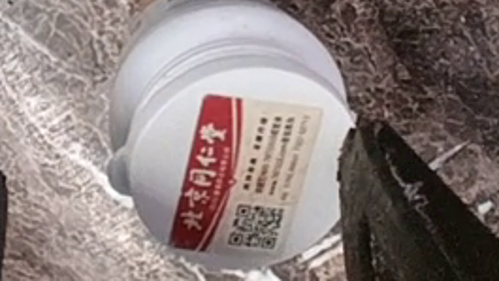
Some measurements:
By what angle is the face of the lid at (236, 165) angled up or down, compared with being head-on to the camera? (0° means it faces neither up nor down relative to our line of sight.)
Down by 27 degrees

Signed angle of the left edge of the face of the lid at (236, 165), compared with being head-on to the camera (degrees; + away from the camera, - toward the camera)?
-4

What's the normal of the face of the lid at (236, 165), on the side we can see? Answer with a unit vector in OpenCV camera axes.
x=0.09, y=0.41, z=-0.91

